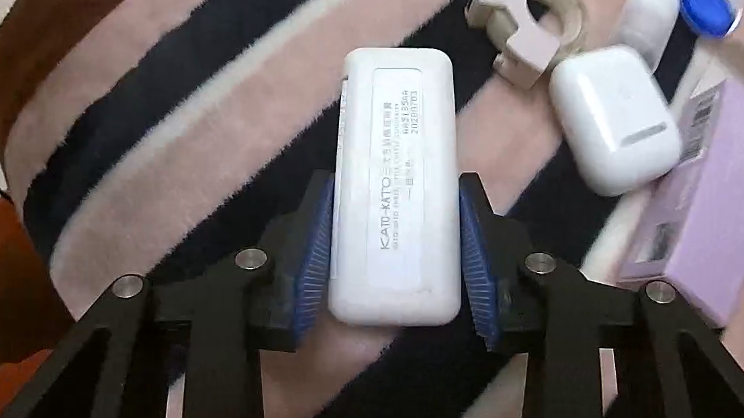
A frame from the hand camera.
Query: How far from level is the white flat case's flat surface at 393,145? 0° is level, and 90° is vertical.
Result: 7°
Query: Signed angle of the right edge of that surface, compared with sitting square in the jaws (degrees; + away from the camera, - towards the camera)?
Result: -2
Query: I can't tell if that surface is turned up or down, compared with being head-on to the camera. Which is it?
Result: Up
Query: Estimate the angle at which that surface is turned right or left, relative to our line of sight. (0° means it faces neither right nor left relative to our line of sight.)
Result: 1° left
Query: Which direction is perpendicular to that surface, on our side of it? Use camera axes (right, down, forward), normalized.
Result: (-0.06, -0.26, -0.96)
